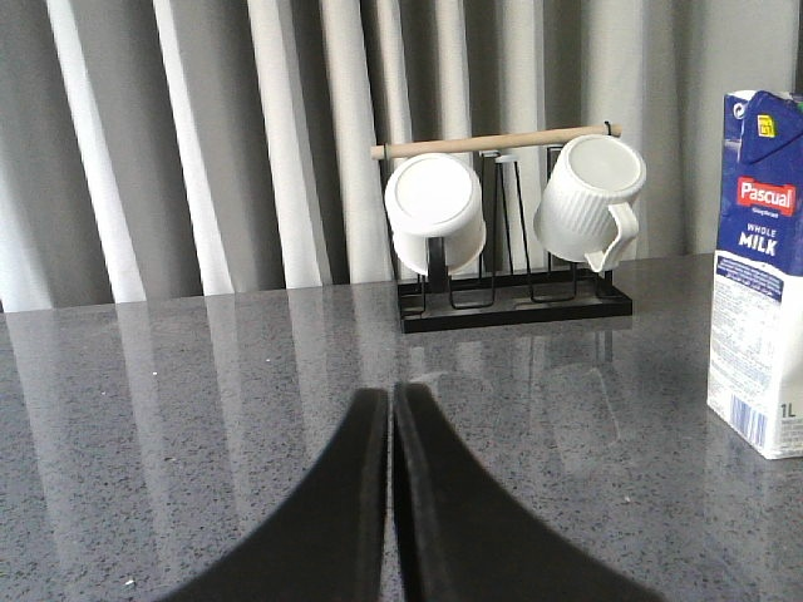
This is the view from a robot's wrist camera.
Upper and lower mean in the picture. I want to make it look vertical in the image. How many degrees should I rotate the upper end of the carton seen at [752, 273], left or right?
Turn it left by 2 deg
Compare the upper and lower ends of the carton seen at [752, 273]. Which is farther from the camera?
The lower end
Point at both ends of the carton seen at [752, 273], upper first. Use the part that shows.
[759, 90] and [744, 455]
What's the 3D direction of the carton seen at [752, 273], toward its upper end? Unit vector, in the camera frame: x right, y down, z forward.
[-0.08, -0.96, -0.26]
